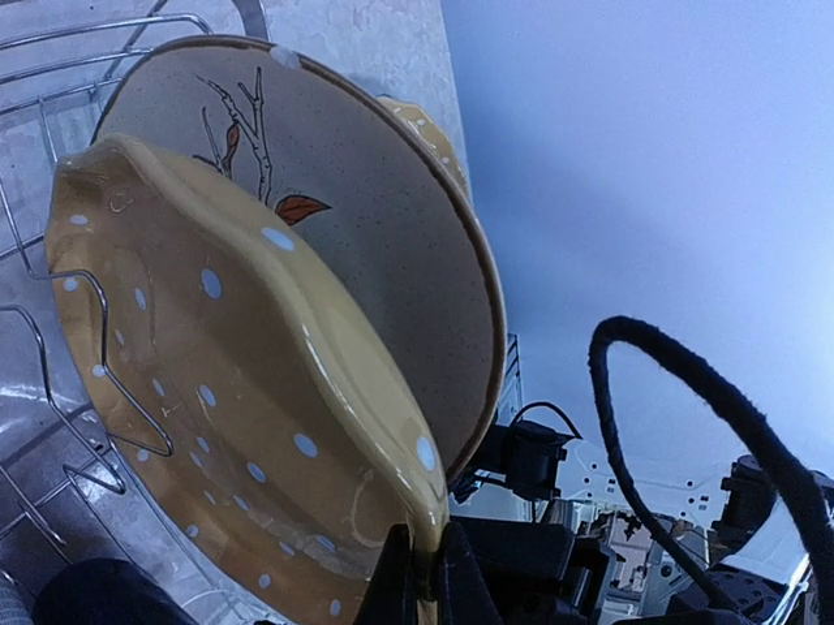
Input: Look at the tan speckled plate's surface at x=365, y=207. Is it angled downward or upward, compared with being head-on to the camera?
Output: Down
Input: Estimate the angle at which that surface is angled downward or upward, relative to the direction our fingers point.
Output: Down by 1°
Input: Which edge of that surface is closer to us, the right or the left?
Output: Right
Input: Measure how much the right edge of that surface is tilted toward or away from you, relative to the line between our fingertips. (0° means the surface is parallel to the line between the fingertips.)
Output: Toward by 23°
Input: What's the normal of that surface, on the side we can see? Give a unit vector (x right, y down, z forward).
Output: [-0.38, 0.43, -0.82]
